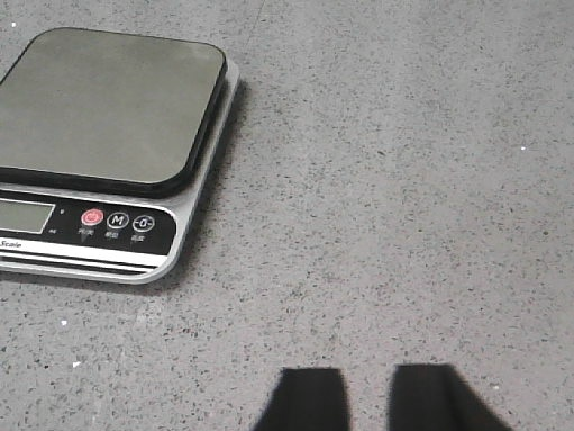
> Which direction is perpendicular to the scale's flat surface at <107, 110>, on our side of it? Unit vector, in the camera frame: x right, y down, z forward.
(-0.02, -0.64, -0.77)
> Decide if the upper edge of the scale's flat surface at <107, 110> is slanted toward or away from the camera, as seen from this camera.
Away
